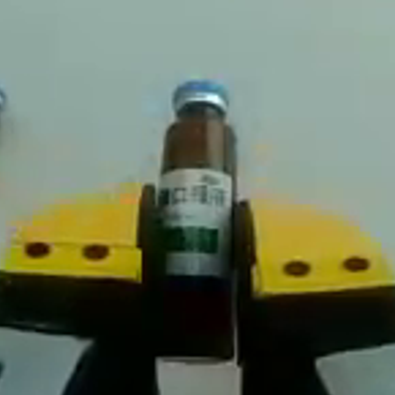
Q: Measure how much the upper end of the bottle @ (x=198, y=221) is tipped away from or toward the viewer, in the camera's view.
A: Away from the viewer by 25 degrees.
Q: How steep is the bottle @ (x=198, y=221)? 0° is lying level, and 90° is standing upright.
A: 3 degrees.
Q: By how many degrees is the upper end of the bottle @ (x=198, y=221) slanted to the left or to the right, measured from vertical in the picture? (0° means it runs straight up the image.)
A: To the right by 1 degree.
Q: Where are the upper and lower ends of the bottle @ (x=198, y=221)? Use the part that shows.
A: (x=201, y=83) and (x=196, y=358)
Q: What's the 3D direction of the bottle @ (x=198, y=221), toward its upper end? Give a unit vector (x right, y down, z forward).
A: x=0.02, y=-0.90, z=0.44
